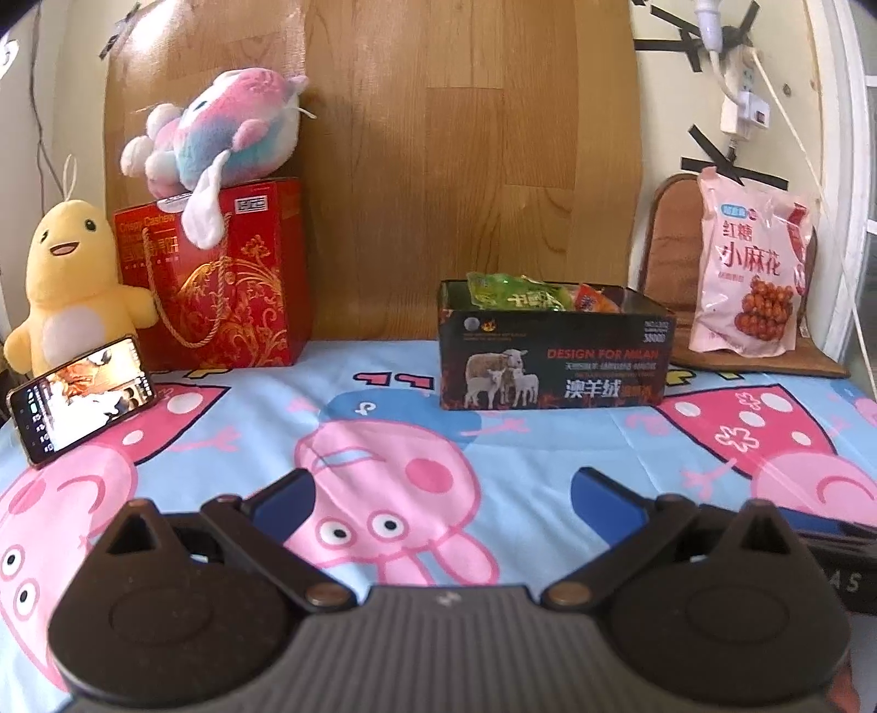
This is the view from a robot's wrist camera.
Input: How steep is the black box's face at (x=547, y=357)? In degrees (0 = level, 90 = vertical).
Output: 86 degrees.
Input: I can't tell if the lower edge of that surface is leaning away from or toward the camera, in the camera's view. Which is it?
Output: Away from the camera.
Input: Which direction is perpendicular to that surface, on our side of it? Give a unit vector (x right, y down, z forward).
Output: (-0.01, 0.35, -0.94)
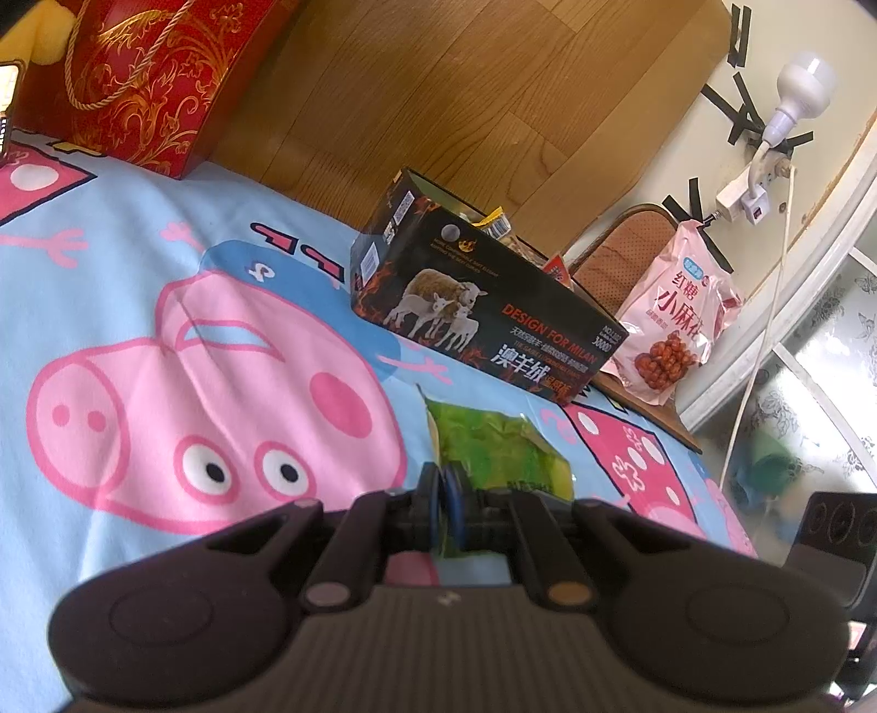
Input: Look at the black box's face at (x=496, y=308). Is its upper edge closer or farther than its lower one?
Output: Closer.
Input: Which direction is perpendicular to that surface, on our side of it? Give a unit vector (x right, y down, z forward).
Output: (0.19, 0.58, -0.79)
